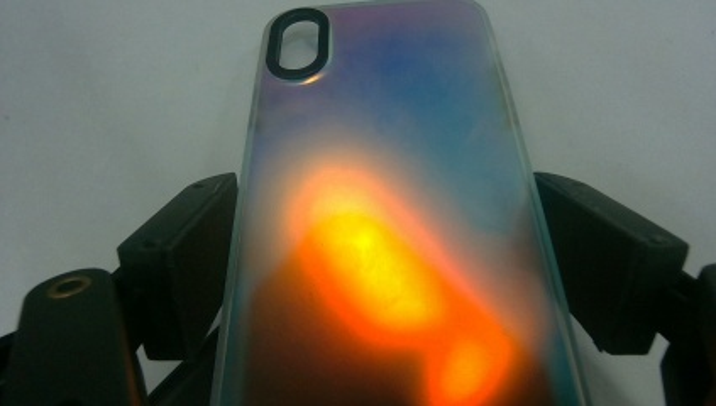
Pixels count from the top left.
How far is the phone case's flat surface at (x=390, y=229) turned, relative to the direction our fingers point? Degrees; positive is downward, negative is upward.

-44

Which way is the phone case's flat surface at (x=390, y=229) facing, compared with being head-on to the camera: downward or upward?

up

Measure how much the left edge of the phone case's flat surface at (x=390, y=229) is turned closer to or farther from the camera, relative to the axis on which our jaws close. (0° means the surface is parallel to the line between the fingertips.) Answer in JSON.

{"direction": "farther", "degrees": 6}

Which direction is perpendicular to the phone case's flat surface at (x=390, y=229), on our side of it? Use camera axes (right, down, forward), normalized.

(-0.09, -0.44, -0.90)

